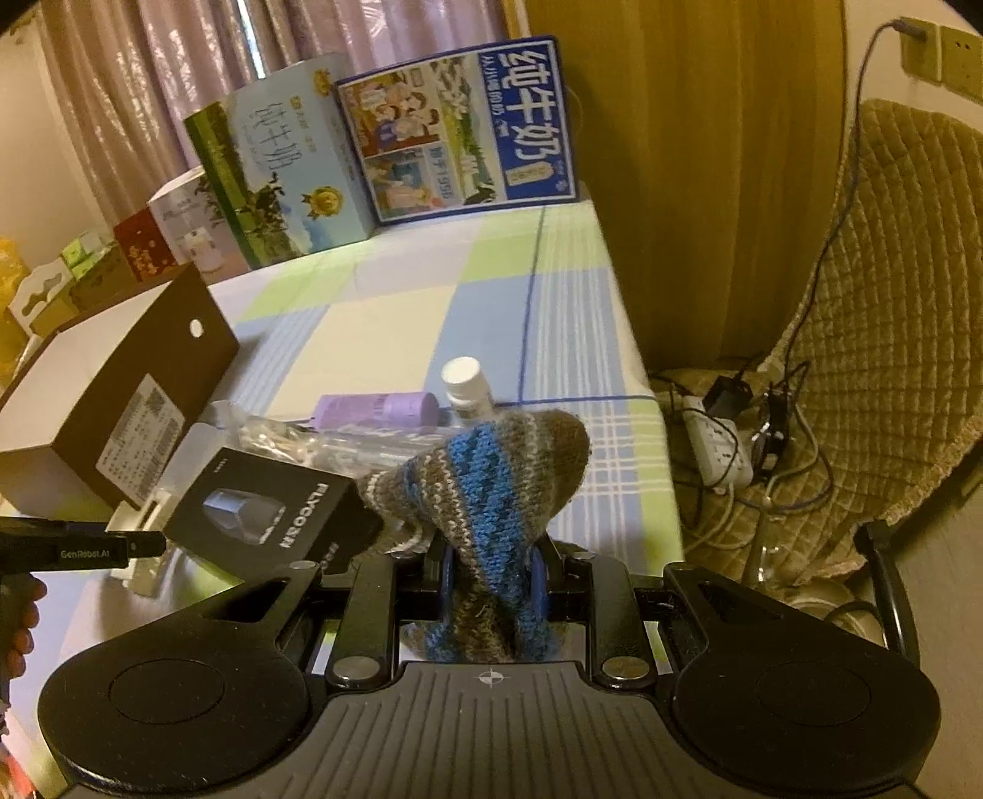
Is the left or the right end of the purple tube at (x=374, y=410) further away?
left
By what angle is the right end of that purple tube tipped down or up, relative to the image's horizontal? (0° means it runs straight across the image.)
1 deg up
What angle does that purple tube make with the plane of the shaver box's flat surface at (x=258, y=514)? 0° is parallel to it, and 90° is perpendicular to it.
9 deg
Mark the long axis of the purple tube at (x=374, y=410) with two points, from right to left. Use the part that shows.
(x=439, y=409) and (x=310, y=410)
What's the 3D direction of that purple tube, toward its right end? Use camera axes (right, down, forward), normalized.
x=0.88, y=-0.01, z=-0.47
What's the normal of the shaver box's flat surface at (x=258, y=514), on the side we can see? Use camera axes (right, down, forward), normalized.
x=-0.19, y=-0.72, z=-0.67
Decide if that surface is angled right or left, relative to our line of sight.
left
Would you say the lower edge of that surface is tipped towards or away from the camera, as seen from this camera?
towards
